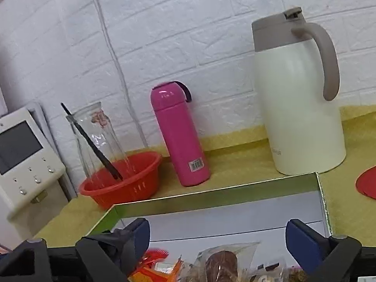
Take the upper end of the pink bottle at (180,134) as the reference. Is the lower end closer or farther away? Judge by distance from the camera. Farther away.
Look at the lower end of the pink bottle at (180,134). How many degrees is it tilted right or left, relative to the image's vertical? Right by 16 degrees.
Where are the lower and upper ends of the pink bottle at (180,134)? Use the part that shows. (195,185) and (165,82)
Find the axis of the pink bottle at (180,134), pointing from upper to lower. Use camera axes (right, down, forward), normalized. x=0.27, y=0.95, z=0.18
